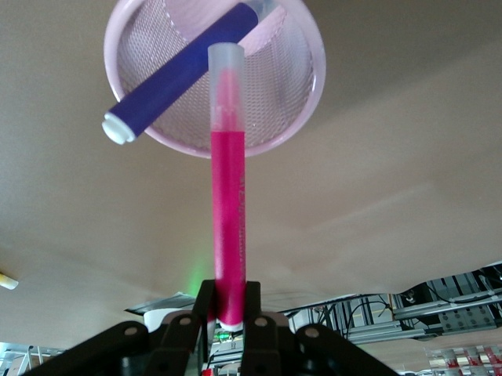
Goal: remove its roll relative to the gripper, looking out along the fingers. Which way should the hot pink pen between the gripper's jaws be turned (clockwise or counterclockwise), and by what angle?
0 degrees.
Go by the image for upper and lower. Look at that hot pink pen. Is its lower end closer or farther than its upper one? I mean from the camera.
Farther.
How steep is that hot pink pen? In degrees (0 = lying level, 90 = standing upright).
40 degrees.
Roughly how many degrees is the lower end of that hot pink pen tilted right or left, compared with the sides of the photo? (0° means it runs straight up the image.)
1 degree right.
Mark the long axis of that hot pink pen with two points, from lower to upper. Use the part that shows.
x=232, y=331 and x=225, y=43
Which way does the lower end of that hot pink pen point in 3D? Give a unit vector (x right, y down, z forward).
(0.01, 0.97, 0.22)
